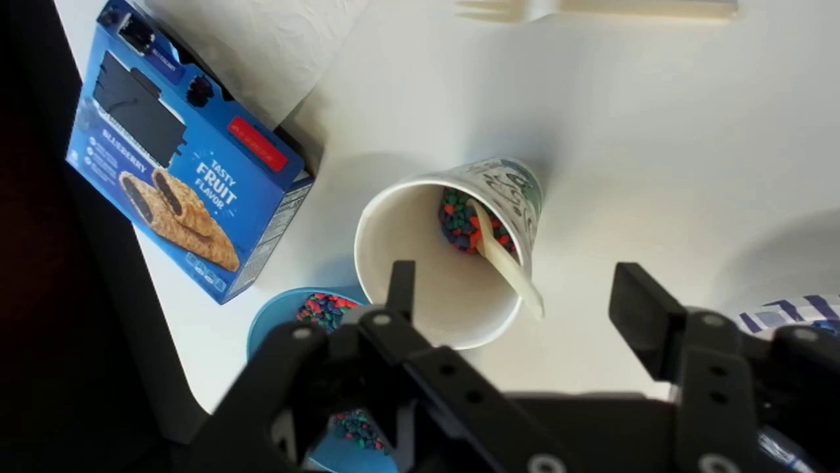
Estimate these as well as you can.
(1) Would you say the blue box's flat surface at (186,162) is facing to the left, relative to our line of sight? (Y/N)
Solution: Y
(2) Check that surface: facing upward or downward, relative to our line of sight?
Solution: Down
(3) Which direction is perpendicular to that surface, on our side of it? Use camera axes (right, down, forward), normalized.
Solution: x=-0.37, y=0.34, z=-0.86
